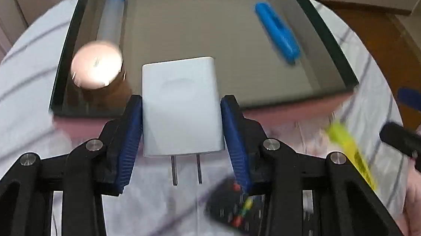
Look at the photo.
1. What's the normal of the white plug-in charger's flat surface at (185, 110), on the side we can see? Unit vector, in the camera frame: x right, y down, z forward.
[0.01, -0.14, -0.99]
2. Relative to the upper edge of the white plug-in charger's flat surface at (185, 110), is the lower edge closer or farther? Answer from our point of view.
closer
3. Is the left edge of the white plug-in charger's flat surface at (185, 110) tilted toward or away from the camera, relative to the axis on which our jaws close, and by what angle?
away by 7 degrees
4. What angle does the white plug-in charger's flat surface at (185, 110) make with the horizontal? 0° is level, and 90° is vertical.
18 degrees
